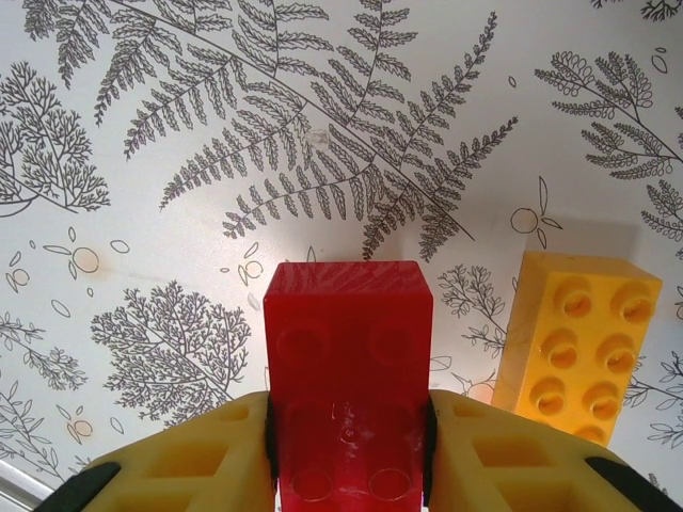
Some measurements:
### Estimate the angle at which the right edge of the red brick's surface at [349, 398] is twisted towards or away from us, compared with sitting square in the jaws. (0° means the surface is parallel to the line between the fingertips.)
0 degrees

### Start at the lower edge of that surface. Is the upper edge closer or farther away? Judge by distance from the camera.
Closer

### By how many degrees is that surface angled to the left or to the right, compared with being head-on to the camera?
0 degrees

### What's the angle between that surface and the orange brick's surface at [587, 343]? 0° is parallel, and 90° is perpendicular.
6 degrees

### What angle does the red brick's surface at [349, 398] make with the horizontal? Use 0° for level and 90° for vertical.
6 degrees

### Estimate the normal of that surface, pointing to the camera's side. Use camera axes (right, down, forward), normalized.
[-0.01, 0.21, -0.98]

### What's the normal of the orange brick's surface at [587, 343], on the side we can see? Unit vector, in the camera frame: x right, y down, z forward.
[-0.08, 0.28, -0.96]

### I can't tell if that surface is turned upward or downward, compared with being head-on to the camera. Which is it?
Down

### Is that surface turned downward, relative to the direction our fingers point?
No

